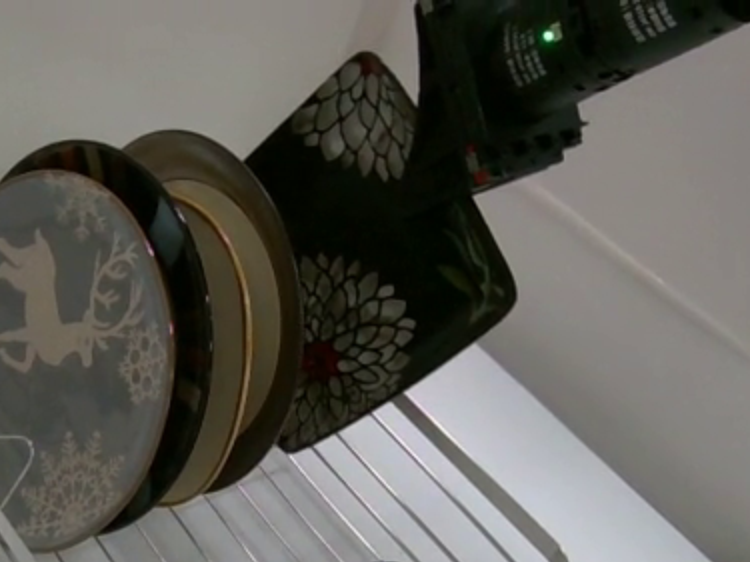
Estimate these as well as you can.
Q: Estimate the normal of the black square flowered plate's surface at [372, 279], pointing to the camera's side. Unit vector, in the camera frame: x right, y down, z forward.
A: [-0.51, 0.03, -0.86]
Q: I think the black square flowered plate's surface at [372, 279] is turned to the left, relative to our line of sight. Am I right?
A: Yep.
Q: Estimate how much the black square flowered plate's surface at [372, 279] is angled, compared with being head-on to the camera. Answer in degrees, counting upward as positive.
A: -2
